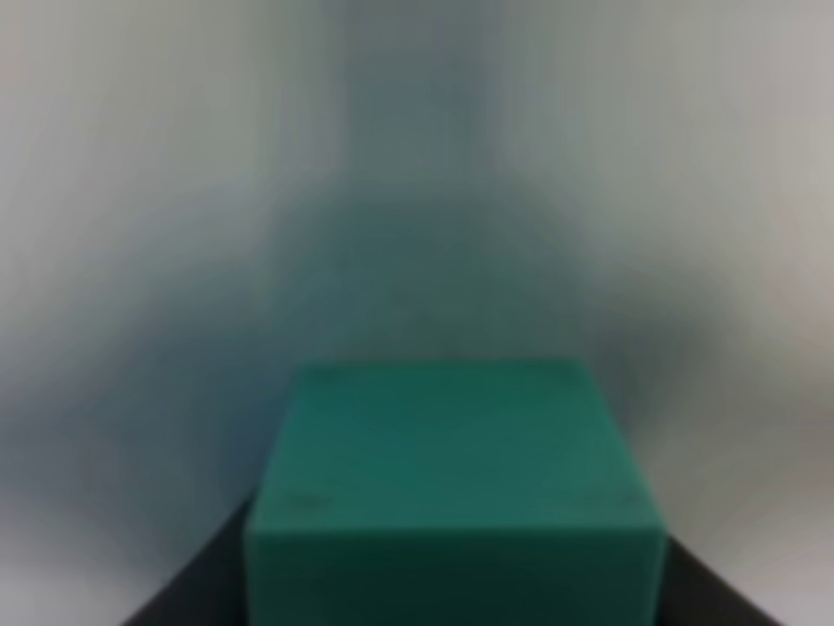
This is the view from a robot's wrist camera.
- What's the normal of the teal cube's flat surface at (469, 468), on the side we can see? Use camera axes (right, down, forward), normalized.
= (-0.01, -0.91, -0.41)
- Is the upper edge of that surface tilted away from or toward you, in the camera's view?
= away from me
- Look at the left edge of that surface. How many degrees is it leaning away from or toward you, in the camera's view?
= toward me by 2°
